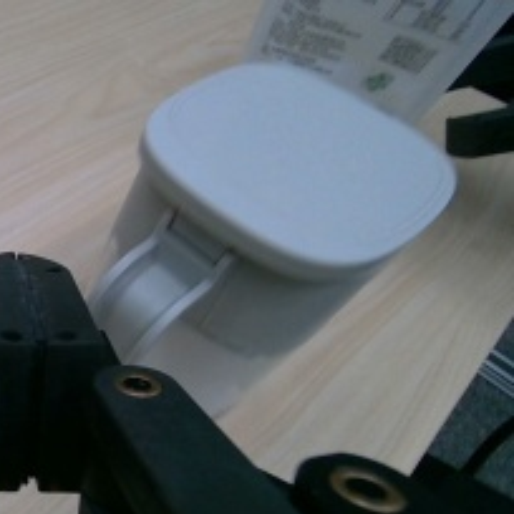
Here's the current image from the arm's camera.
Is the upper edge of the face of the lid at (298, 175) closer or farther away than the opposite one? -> Farther away
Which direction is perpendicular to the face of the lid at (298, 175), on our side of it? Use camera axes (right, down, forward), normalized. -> [0.44, -0.63, -0.64]
